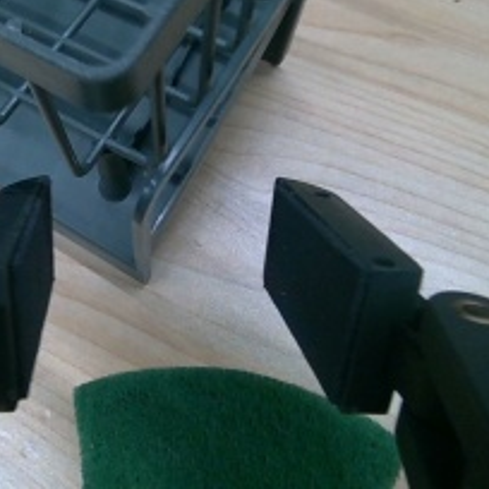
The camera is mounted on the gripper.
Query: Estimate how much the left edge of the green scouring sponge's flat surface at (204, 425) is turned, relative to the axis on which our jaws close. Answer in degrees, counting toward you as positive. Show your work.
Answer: Normal (right, down, forward): x=0.09, y=-0.30, z=-0.95
Line between the fingertips: x=0.97, y=0.00, z=0.24
Result: -8
